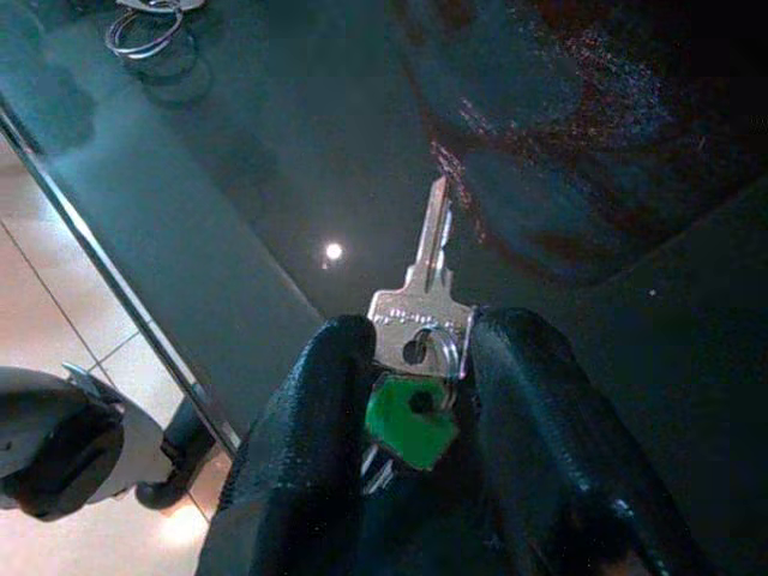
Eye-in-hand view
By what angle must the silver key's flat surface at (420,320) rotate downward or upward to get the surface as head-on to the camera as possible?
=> turn it 16 degrees down
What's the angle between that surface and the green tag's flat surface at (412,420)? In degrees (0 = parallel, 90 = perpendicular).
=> 25 degrees
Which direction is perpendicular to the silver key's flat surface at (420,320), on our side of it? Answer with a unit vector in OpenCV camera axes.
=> (0.01, -0.34, -0.94)
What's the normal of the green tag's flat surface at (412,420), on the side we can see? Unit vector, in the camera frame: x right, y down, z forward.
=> (0.29, -0.01, -0.96)
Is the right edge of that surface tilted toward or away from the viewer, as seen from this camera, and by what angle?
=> 21 degrees away
